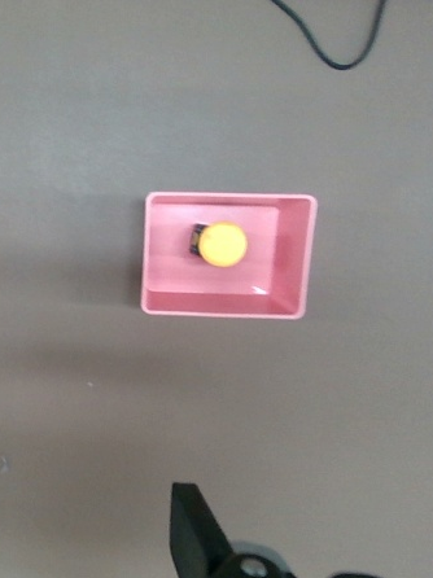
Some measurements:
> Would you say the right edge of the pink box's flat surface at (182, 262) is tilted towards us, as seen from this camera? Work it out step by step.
Normal (right, down, forward): (0.21, 0.16, -0.96)
Result: no
